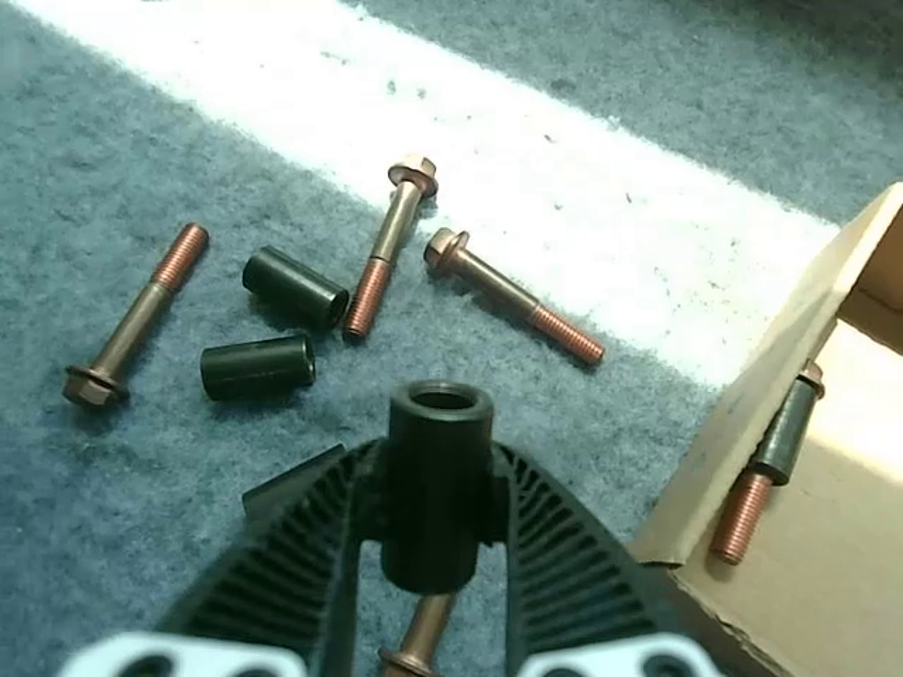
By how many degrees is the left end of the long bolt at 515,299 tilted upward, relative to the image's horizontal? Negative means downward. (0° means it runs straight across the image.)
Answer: 35
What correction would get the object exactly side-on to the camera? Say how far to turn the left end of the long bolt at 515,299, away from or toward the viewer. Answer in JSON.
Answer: {"turn": "toward", "degrees": 3}
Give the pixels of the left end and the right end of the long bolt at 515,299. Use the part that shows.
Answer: 430,239 and 601,359
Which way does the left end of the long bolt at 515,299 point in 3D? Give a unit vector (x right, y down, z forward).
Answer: x=-0.81, y=-0.58, z=0.09
